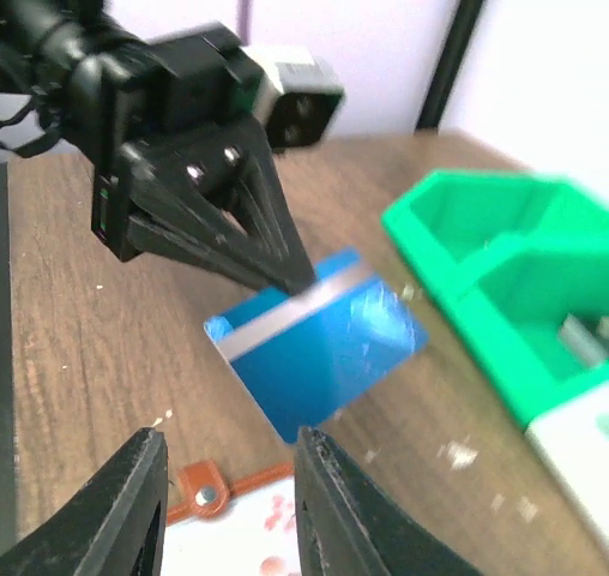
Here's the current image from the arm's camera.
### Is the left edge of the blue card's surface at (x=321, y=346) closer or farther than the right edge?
Closer

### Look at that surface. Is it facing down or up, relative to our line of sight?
Up

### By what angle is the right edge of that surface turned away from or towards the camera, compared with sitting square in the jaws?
15 degrees away

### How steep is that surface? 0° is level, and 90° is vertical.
24 degrees

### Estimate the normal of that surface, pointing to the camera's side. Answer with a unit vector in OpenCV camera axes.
x=0.39, y=-0.47, z=-0.79

